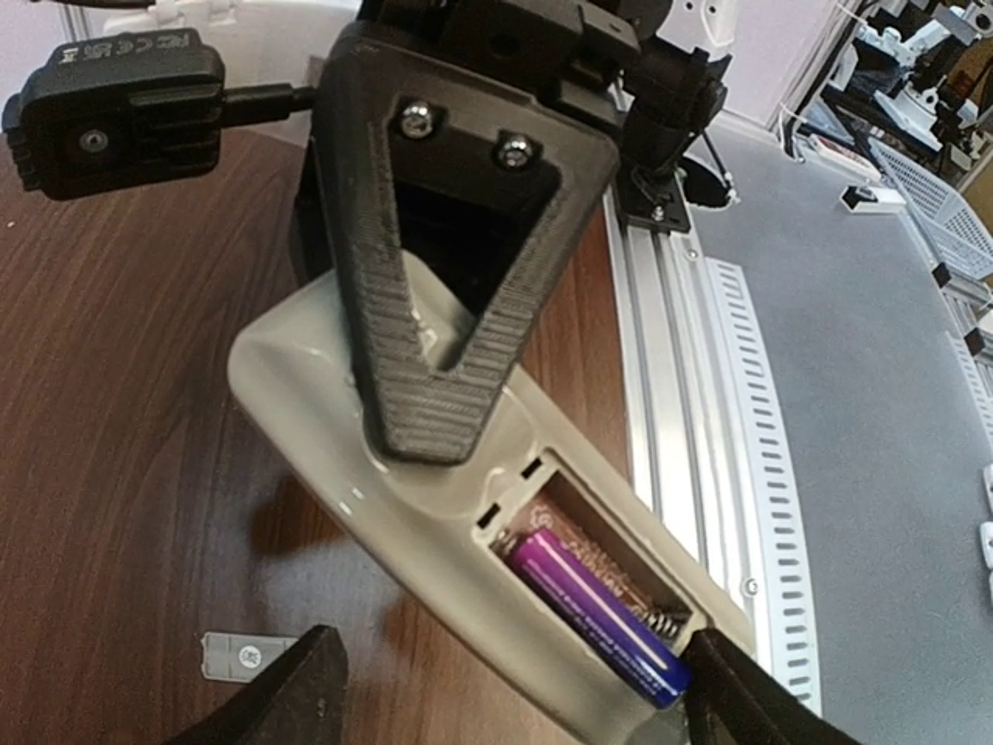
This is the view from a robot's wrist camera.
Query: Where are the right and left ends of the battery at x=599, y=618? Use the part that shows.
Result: x=680, y=695 and x=521, y=540
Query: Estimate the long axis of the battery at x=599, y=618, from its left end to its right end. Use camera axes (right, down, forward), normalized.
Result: x=0.68, y=0.72, z=-0.14
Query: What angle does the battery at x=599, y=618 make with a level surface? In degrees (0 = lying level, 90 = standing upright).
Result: 8 degrees
